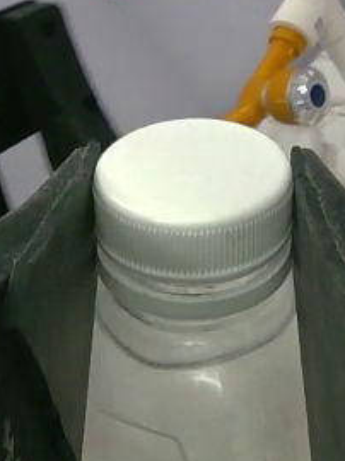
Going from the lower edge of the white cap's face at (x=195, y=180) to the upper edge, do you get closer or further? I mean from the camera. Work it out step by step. Normal (right, down, forward): x=-0.04, y=-0.77, z=-0.64
Result: further
